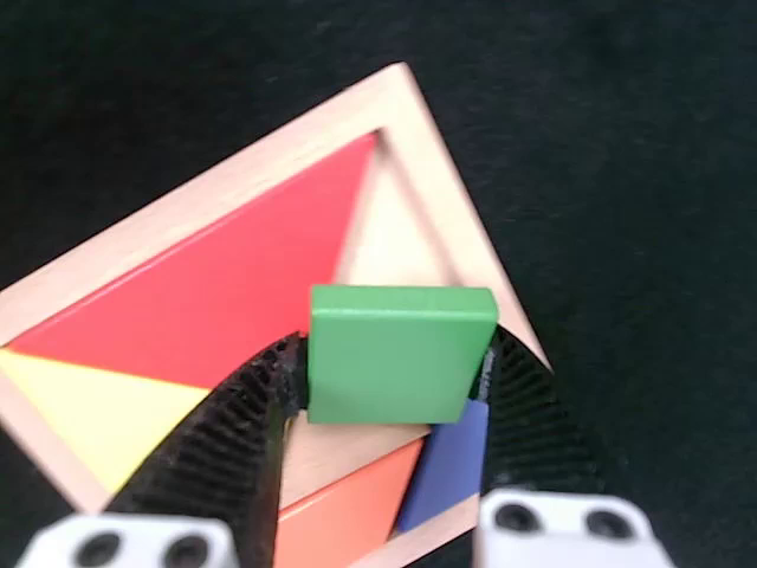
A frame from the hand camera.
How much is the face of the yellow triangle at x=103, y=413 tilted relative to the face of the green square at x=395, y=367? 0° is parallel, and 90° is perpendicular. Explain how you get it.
Normal (right, down, forward): (0.16, 0.29, -0.94)
Other normal: (0.07, 0.59, -0.80)
Result: 20 degrees

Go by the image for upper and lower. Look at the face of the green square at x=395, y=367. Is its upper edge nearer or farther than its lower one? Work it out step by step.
Normal (right, down, forward): (0.07, 0.59, -0.80)
Result: Nearer

